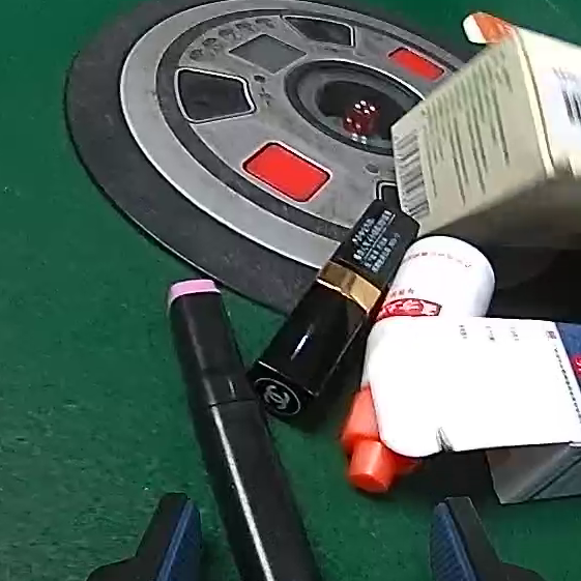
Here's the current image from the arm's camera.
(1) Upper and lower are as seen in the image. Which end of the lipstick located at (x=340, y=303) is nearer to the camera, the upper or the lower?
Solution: Lower
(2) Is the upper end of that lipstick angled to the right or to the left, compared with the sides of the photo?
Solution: Right
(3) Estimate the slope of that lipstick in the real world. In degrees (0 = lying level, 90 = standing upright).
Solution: 6 degrees
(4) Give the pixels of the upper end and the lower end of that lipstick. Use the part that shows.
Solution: (x=406, y=191) and (x=273, y=416)
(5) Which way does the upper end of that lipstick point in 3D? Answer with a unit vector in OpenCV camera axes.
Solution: x=0.45, y=-0.68, z=0.58
